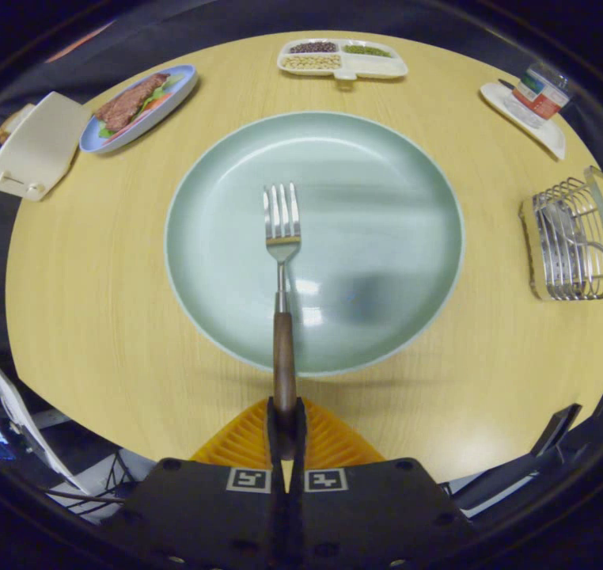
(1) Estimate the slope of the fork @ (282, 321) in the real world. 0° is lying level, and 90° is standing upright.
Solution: 17°
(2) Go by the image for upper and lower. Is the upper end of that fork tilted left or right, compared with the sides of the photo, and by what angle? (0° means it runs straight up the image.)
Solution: 1° left
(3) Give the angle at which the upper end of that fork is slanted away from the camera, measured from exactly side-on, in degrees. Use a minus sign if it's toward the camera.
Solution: 19
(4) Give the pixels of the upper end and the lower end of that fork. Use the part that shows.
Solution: (282, 182) and (287, 458)
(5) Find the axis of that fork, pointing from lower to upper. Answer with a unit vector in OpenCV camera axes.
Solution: [-0.03, -0.93, 0.37]
